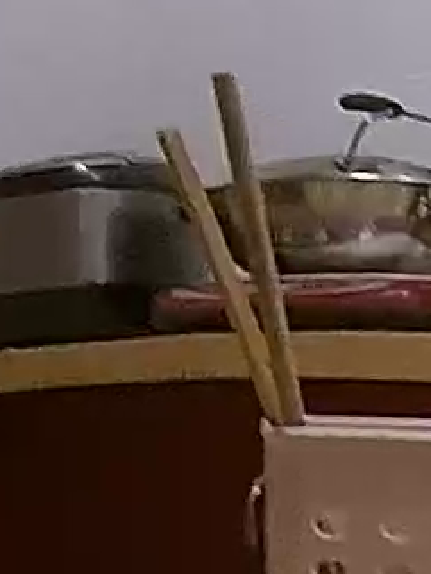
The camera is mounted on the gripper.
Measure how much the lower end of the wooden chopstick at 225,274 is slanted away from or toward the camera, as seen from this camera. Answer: 2° toward
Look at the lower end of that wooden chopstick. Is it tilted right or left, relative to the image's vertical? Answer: Right
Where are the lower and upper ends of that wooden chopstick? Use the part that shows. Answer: 282,424 and 167,126
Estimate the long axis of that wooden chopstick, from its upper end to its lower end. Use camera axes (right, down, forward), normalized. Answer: (0.35, 0.94, -0.03)
